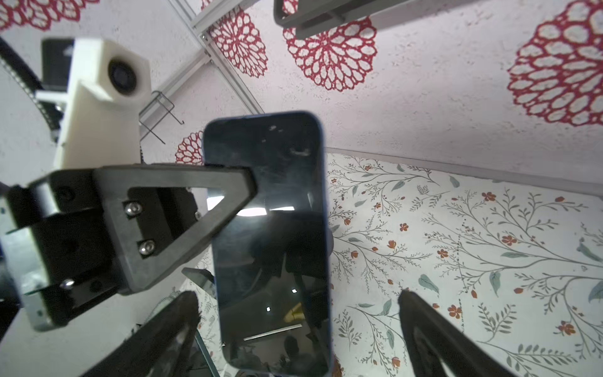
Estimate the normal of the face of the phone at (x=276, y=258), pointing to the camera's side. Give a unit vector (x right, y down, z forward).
[-0.14, 0.12, -0.98]
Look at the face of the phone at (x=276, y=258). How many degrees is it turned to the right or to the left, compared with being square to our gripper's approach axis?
Left by 9°
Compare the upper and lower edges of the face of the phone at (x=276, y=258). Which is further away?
Lower
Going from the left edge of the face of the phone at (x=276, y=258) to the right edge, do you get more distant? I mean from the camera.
No
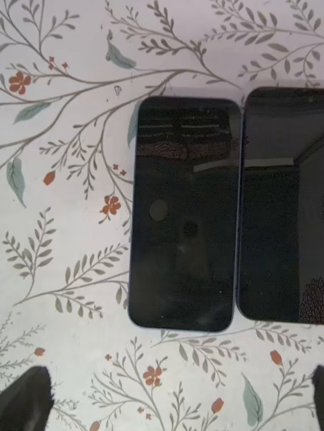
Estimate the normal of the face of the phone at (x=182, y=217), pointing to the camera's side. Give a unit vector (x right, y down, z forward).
[-0.08, -0.07, -0.99]
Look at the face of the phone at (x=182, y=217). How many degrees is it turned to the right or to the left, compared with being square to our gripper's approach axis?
0°
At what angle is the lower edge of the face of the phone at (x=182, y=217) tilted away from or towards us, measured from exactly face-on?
Towards by 4°
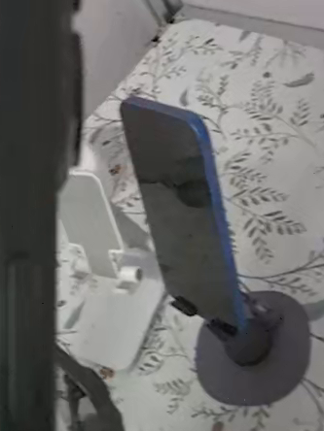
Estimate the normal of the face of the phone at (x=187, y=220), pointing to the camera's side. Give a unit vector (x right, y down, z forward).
[-0.72, 0.51, -0.47]
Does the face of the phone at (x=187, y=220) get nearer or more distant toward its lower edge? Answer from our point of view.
More distant
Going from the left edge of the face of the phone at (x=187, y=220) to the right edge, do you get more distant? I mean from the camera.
No
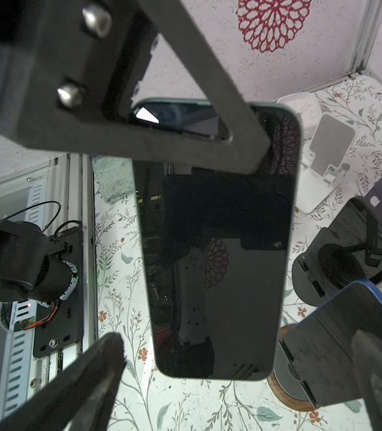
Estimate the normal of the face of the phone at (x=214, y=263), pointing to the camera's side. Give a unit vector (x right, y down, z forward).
[-0.22, 0.39, -0.89]
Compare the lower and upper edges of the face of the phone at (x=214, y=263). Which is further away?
Lower
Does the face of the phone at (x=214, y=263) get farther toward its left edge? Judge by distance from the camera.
Yes
